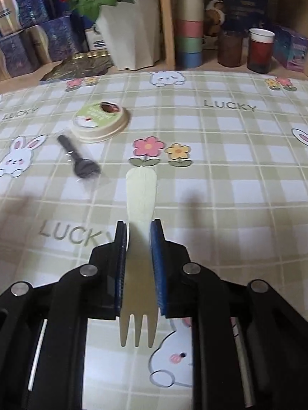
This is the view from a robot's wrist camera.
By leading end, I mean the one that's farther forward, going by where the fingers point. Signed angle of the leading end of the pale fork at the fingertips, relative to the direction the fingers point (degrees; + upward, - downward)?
46

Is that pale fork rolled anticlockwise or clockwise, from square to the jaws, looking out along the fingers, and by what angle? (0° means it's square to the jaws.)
2 degrees clockwise

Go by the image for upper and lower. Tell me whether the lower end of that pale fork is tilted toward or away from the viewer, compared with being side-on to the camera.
toward the viewer

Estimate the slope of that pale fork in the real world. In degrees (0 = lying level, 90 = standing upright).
11 degrees

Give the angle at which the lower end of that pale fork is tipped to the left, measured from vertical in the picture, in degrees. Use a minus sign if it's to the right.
2

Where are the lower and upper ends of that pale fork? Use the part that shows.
<135, 347> and <141, 166>

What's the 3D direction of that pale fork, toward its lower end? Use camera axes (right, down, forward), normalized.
(0.00, 0.93, -0.36)

